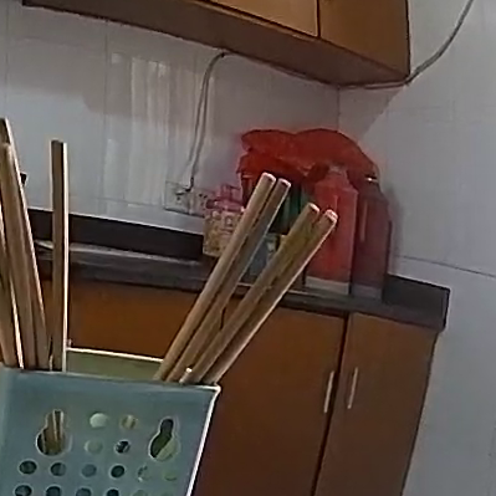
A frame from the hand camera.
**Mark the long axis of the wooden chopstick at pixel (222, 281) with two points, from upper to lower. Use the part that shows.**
(277, 177) and (163, 383)

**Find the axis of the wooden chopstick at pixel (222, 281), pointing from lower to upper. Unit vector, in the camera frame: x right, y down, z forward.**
(0.50, -0.85, -0.19)

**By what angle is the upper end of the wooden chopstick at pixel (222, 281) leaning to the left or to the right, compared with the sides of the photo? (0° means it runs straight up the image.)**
29 degrees to the right.

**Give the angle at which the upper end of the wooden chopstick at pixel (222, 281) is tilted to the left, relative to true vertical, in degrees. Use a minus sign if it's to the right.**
-21

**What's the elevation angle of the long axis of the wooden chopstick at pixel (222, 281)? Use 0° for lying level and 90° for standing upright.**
66 degrees.

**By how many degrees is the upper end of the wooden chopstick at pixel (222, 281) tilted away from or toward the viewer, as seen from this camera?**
14 degrees toward the viewer.

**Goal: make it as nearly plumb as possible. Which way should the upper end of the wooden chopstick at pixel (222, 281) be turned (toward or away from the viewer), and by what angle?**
Turn it 13 degrees away from the viewer.

